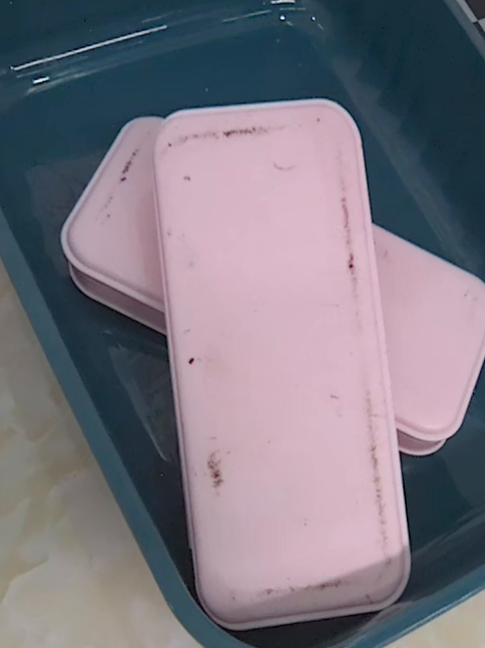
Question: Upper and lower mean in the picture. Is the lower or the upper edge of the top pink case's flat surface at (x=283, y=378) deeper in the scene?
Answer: Upper

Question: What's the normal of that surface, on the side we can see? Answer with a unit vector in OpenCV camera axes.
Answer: x=-0.02, y=-0.32, z=-0.95

